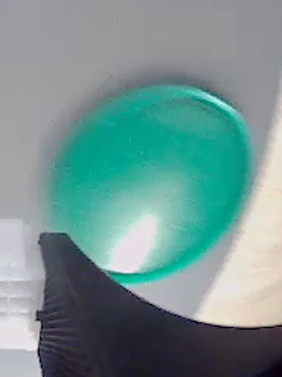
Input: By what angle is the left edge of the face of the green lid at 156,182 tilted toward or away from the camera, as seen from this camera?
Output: Toward by 18 deg
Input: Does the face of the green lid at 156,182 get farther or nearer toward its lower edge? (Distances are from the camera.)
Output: Farther
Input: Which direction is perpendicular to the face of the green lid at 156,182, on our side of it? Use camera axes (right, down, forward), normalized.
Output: x=0.26, y=0.31, z=-0.92
